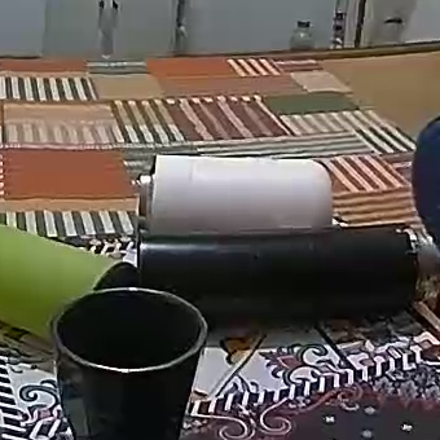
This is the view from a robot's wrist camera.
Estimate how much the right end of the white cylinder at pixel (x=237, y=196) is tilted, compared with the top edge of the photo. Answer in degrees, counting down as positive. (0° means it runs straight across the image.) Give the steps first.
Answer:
Ends: right (x=333, y=192); left (x=142, y=197)
Result: -1
